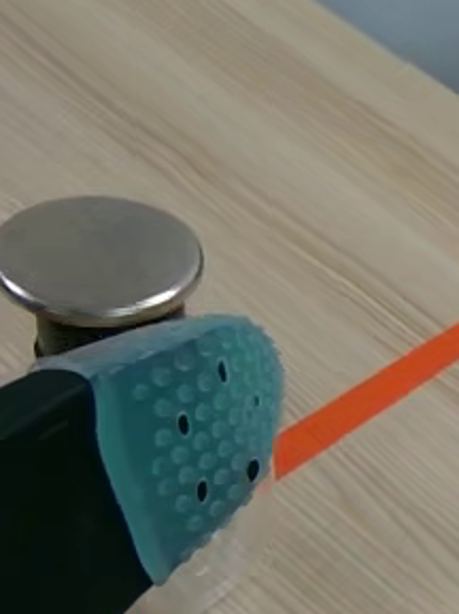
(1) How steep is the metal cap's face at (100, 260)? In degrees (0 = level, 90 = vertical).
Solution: 4 degrees
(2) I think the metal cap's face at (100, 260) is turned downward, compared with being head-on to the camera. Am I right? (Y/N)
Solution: N
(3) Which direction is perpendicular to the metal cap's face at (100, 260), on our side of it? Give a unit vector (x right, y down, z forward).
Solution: x=0.03, y=-0.69, z=-0.72
